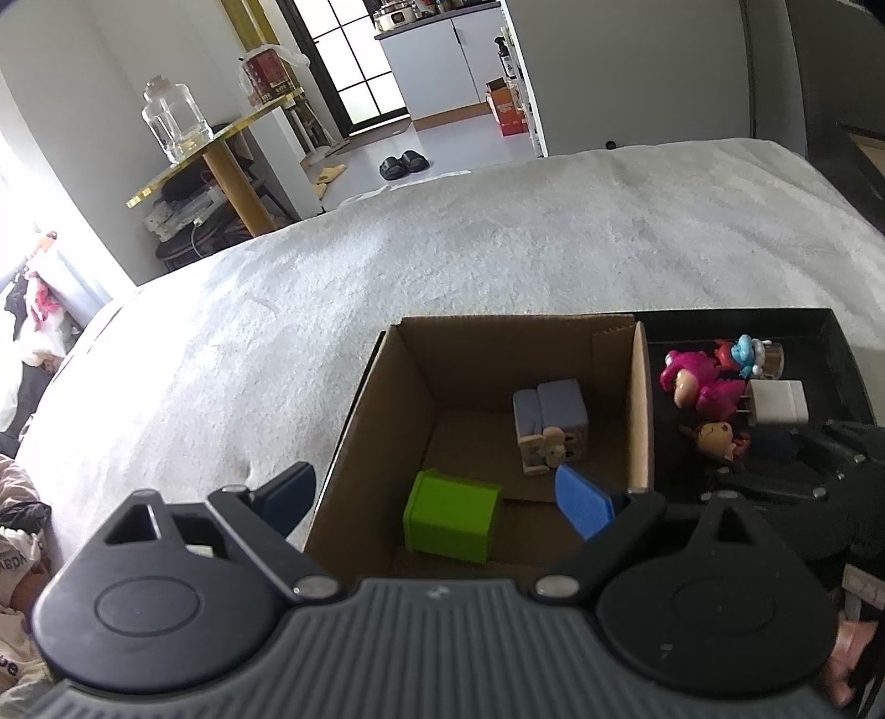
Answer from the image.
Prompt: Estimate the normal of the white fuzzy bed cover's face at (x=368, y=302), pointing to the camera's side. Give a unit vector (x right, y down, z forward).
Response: x=-0.30, y=-0.66, z=-0.69

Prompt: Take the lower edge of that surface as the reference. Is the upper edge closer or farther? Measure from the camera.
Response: farther

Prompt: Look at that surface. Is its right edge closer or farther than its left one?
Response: closer

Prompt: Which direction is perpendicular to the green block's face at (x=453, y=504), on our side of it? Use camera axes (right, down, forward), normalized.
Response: x=-0.14, y=-0.69, z=-0.71

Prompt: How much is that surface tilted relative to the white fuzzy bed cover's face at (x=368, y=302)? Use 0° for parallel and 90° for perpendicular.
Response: 9°

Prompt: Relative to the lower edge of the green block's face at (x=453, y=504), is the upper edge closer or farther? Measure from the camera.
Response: farther

